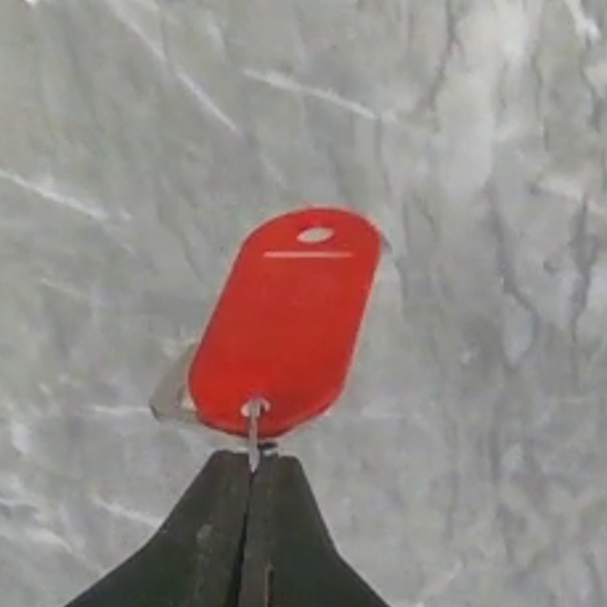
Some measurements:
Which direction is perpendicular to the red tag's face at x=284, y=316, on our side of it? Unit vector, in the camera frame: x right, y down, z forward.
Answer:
[0.08, -0.63, -0.77]
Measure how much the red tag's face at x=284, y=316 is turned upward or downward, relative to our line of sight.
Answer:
Up by 39 deg.
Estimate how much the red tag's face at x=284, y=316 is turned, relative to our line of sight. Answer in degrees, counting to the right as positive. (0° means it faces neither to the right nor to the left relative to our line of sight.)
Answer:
5
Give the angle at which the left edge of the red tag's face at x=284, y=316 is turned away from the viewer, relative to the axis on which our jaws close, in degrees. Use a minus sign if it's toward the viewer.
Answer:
-5
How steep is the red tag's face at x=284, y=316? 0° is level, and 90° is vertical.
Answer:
73 deg.
